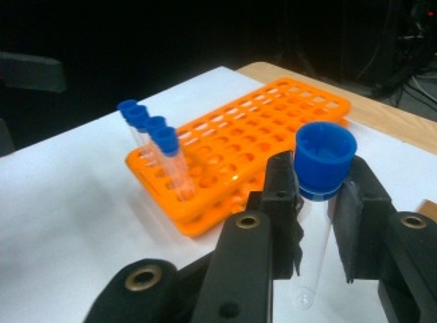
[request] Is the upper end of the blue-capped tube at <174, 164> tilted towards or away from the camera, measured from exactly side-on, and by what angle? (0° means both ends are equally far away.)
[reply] 41 deg towards the camera
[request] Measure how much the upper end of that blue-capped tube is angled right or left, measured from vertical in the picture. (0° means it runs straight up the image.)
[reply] 20 deg left
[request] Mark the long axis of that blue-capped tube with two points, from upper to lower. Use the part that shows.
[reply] <161, 127> and <187, 199>
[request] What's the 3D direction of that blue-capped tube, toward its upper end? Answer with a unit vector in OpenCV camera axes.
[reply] [-0.16, -0.73, -0.66]
